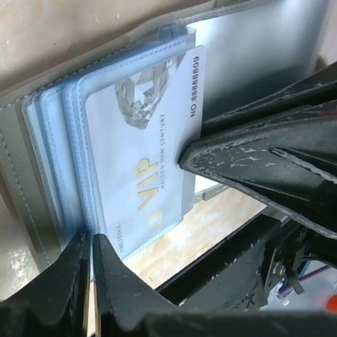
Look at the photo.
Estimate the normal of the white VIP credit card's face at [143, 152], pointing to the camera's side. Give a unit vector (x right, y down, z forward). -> [0.71, 0.40, -0.58]
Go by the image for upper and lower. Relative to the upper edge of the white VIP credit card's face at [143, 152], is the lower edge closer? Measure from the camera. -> No
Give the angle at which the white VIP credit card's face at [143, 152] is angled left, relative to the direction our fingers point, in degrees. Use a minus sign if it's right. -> -36
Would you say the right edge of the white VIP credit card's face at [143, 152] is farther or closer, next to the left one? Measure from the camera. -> Farther
